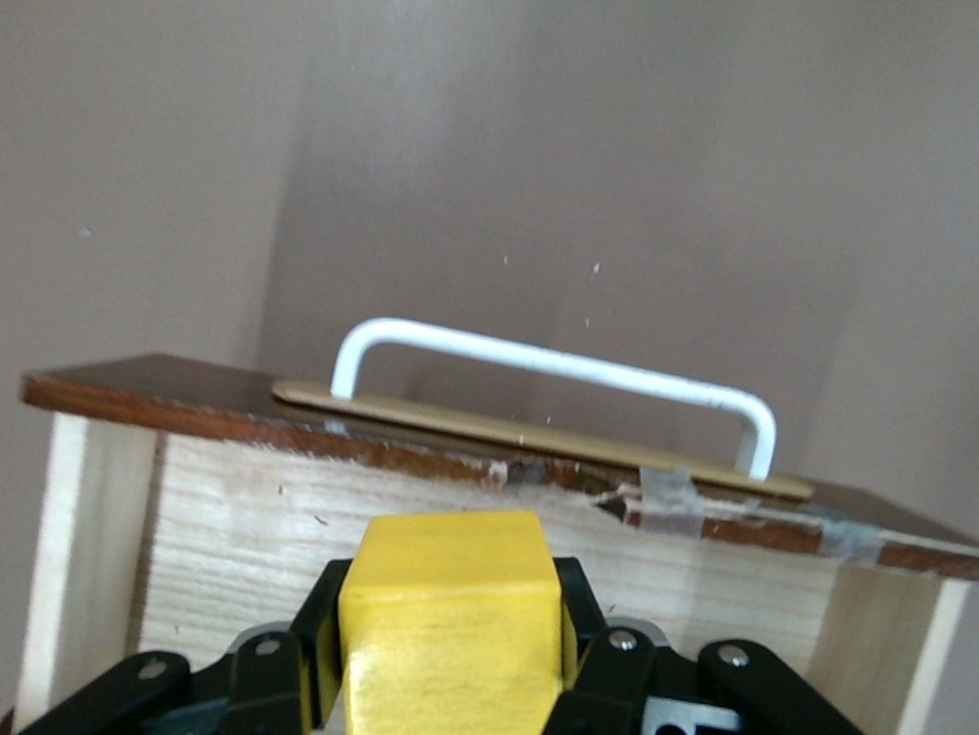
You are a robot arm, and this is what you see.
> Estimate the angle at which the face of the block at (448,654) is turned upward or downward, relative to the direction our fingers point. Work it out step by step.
Normal (right, down, forward): x=0.06, y=0.05, z=-1.00
Fingers: x=0.00, y=-0.11, z=0.99
Result: 3° up
